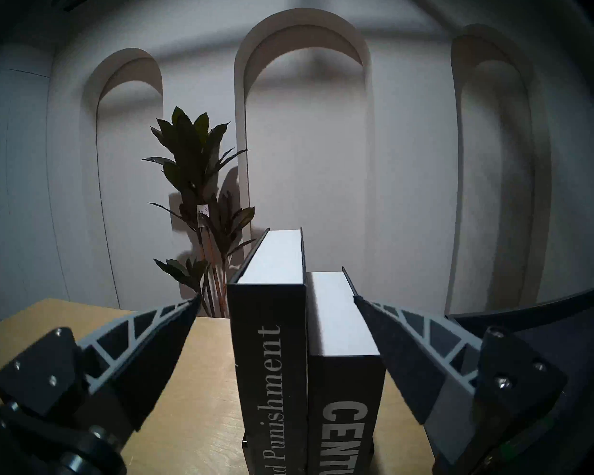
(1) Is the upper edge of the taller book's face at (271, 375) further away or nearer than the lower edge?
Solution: Nearer.
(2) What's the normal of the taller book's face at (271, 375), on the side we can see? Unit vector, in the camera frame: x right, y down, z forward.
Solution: (-0.02, 0.21, -0.98)
